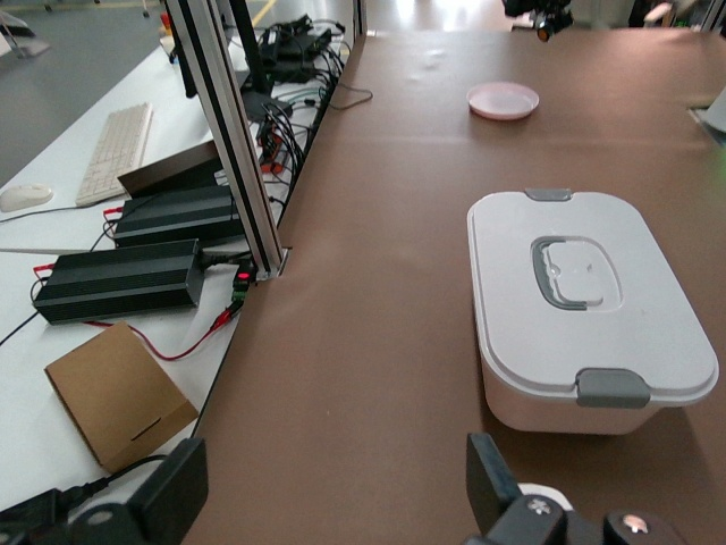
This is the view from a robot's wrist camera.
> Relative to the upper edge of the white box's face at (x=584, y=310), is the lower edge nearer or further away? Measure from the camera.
nearer
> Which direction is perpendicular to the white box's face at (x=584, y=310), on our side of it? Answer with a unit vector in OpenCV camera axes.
x=-0.07, y=-0.69, z=-0.72
